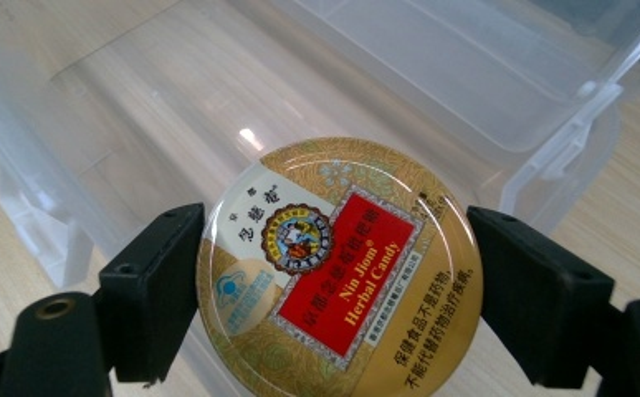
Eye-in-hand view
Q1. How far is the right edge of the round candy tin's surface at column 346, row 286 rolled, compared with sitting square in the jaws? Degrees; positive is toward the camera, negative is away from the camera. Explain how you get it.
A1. Normal (right, down, forward): (0.07, -0.19, -0.98)
Line between the fingertips: (1.00, 0.01, 0.07)
Result: 0

